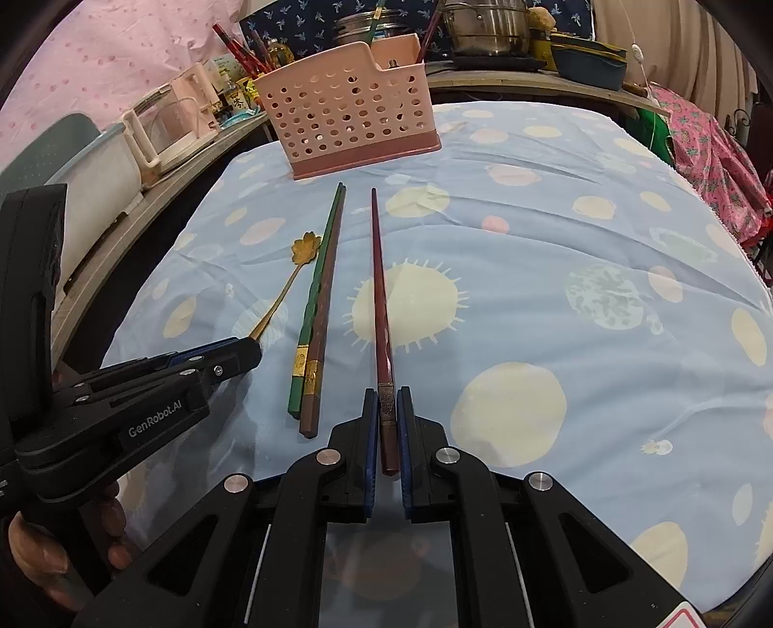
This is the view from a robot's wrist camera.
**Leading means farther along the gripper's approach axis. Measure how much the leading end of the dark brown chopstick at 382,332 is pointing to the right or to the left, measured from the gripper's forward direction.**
Left by 4 deg.

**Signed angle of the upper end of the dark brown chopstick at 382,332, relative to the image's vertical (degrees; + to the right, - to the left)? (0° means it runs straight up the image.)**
-4

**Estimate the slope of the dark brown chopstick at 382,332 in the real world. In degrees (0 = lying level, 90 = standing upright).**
3 deg.

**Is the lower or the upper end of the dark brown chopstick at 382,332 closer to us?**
Lower.

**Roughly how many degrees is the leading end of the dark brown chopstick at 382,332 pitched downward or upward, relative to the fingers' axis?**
Up by 35 deg.

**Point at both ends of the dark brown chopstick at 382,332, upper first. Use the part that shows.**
373,188 and 392,475

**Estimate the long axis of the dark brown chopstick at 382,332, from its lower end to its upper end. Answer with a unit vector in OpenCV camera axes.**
[-0.06, -0.74, 0.67]

